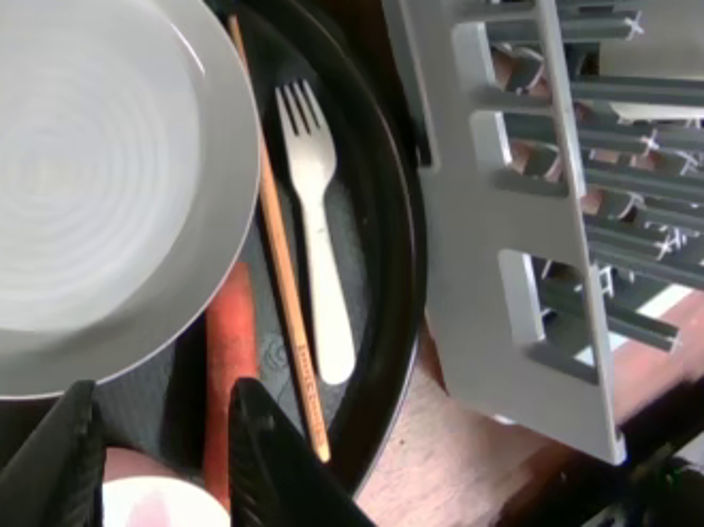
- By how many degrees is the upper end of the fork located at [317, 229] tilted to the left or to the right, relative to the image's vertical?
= 7° to the left
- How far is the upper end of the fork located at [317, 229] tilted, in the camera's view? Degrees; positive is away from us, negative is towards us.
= -24
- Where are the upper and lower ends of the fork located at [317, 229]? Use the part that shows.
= [299, 81] and [336, 383]
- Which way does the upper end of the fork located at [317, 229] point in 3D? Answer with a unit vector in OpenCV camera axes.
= x=-0.08, y=-0.90, z=-0.44
